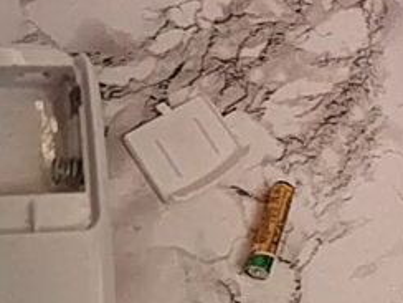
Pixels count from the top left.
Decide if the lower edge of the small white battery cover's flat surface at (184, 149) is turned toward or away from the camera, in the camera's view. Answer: Toward the camera
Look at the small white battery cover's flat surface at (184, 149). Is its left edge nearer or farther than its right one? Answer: Nearer
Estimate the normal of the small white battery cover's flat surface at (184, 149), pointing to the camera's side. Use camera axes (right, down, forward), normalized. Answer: (0.48, -0.42, -0.77)
